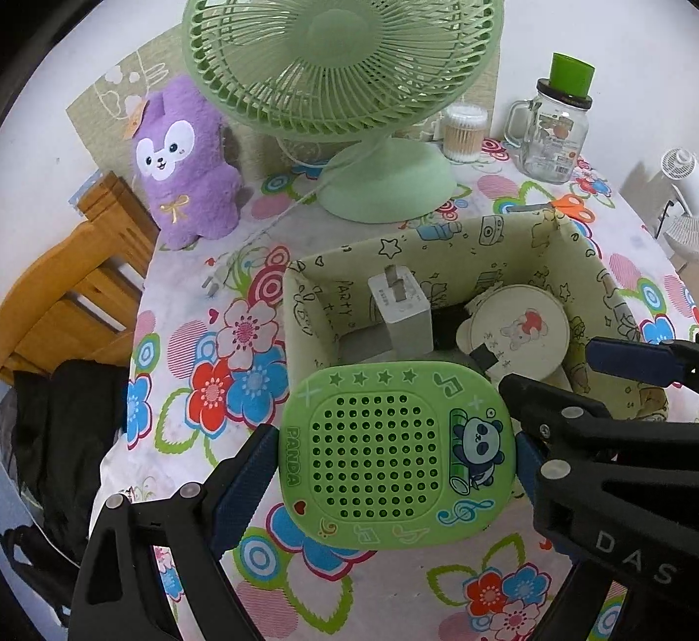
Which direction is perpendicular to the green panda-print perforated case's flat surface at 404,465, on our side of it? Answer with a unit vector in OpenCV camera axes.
x=-0.15, y=-0.44, z=-0.89
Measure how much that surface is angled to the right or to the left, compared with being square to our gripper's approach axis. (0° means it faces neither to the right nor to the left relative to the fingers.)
left by 2 deg
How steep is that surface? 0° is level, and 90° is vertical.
3 deg
